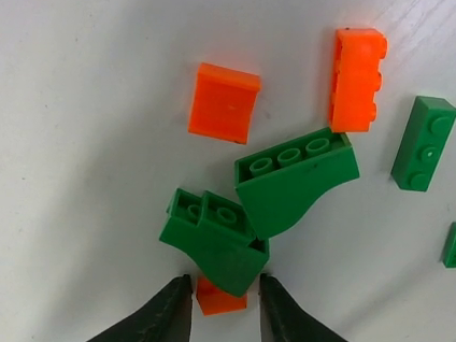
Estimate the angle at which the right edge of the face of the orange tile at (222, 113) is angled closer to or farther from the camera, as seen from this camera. Farther from the camera by 2 deg.
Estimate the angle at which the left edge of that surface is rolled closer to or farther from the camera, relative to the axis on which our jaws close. Closer to the camera by 4 deg.
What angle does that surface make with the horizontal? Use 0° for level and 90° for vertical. 15 deg.
